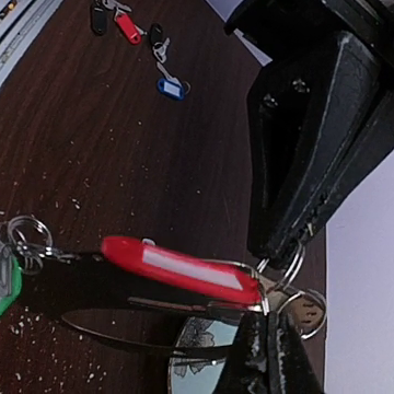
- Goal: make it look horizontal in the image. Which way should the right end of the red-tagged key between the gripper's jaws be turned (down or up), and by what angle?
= Turn it up by 16°
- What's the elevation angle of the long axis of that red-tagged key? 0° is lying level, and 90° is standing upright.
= 31°
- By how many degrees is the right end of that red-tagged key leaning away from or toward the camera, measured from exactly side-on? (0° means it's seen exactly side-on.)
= Away by 12°
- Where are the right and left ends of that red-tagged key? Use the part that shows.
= column 262, row 292 and column 101, row 247
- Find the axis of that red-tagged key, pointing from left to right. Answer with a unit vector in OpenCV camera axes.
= (0.93, 0.31, 0.18)
